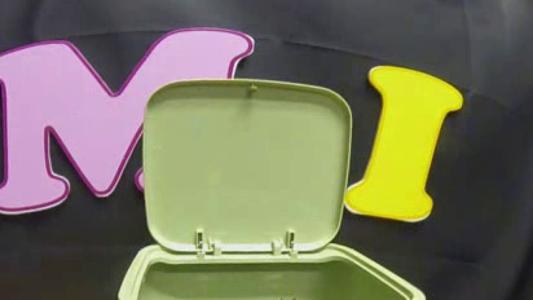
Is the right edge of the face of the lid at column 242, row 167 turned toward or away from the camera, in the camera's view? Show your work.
Normal (right, down, forward): x=0.20, y=-0.04, z=-0.98
Result: away from the camera
